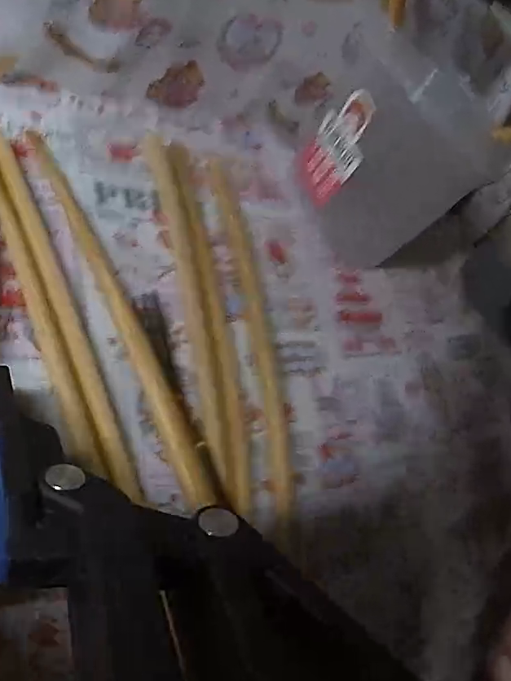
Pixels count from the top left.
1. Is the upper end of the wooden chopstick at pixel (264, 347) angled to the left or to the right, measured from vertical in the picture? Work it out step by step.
Ends: upper (214, 159); lower (285, 539)
Result: To the left.
